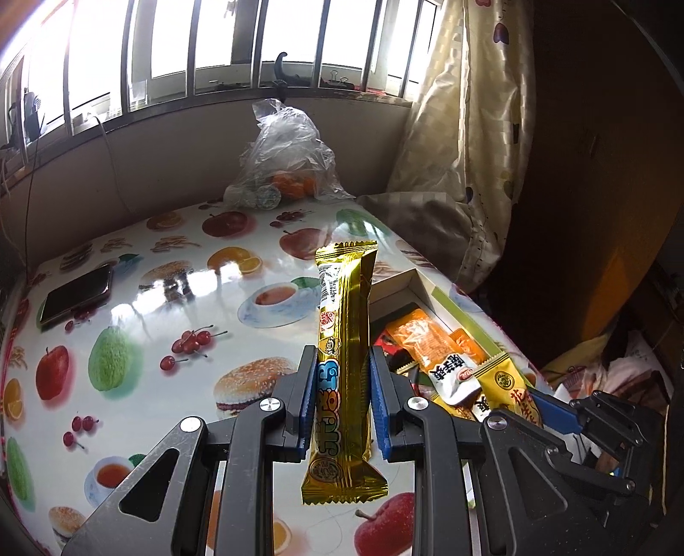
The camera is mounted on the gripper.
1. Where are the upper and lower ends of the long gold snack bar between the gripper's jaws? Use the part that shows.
(346, 240) and (338, 505)
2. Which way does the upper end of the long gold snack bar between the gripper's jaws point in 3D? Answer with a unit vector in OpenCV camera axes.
[0.03, -0.86, 0.51]
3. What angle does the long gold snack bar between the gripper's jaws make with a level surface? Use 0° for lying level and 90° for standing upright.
17°.
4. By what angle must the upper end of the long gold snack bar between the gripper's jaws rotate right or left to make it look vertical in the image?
Turn it 2° left.
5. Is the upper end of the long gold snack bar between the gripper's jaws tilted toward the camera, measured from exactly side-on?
Nope.
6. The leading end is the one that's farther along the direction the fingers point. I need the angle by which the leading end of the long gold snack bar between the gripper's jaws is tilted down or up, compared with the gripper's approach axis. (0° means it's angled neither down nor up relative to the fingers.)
46° up.
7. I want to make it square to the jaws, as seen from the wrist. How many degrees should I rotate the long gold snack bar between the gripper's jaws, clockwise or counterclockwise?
Turn it 3° counterclockwise.
